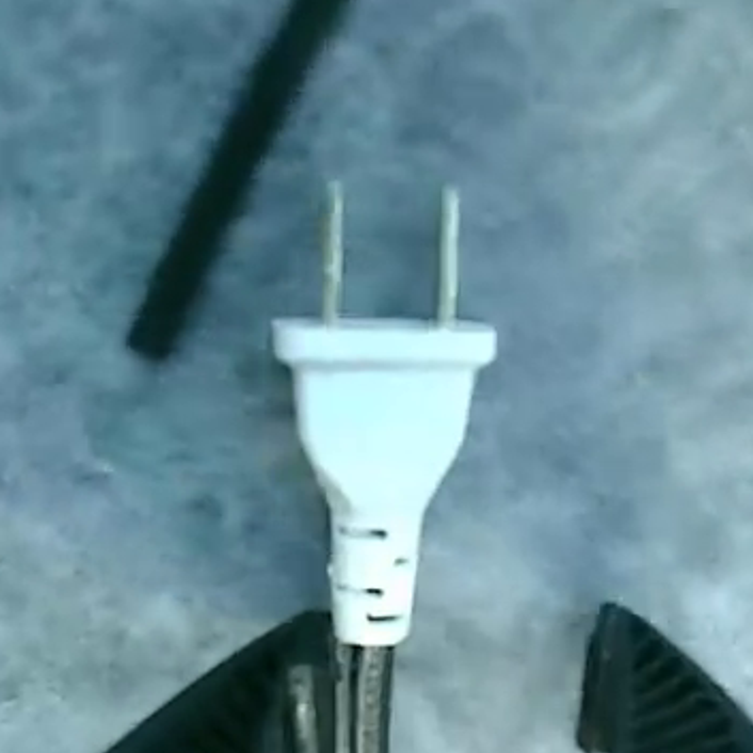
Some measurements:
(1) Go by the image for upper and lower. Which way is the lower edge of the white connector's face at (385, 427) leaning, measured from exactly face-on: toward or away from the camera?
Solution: Away.
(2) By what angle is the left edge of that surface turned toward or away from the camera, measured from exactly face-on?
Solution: Toward by 3 degrees.
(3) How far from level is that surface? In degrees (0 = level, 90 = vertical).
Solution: 2 degrees.
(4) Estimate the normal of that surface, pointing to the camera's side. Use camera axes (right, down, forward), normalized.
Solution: [0.04, 0.27, -0.96]
